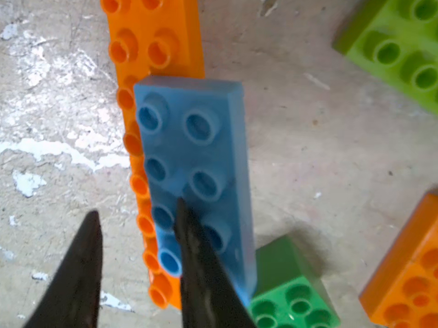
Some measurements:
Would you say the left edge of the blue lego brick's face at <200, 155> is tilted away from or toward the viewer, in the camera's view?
Away
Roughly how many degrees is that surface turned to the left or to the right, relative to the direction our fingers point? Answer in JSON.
{"direction": "left", "degrees": 31}
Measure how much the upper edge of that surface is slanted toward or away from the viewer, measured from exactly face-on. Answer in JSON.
{"direction": "toward", "degrees": 32}
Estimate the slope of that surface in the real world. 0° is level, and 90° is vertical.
26 degrees
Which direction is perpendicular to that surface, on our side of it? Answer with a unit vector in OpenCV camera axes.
x=-0.30, y=0.51, z=-0.81
